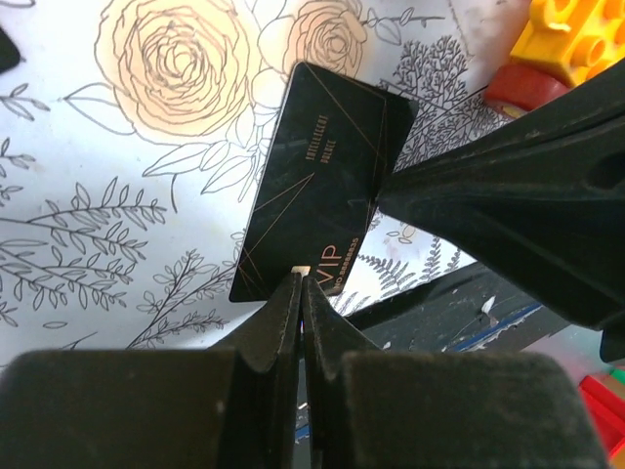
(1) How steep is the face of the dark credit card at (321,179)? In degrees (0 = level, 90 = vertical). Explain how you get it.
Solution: Normal (right, down, forward): x=0.49, y=0.48, z=-0.73
Up: x=0.50, y=0.48, z=-0.72
Result: 0 deg
